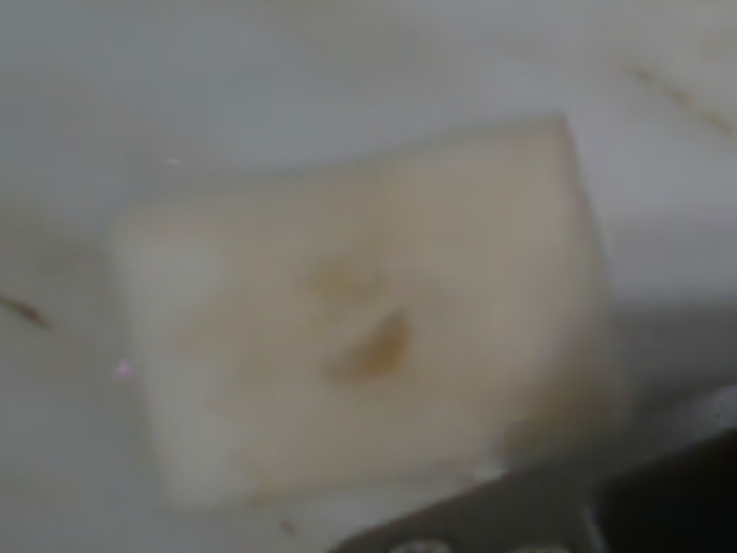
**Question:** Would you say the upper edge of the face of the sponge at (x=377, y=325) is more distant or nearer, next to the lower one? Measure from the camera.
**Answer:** nearer

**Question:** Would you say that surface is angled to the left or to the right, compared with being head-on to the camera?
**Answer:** to the left

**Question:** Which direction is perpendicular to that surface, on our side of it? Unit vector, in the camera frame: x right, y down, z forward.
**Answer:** (-0.21, 0.15, -0.97)

